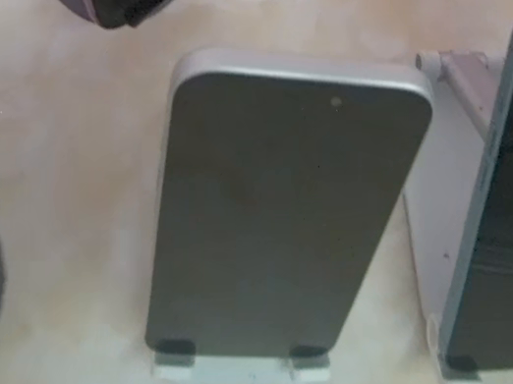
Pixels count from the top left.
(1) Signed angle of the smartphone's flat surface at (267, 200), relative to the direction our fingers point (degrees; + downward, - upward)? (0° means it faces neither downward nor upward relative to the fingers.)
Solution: 8
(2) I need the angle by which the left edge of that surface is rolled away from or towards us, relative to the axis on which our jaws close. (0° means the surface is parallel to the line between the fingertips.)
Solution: 2° towards
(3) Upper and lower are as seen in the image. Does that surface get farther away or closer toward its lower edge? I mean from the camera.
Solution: farther away
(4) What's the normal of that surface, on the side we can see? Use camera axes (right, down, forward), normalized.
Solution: [0.01, 0.85, -0.53]
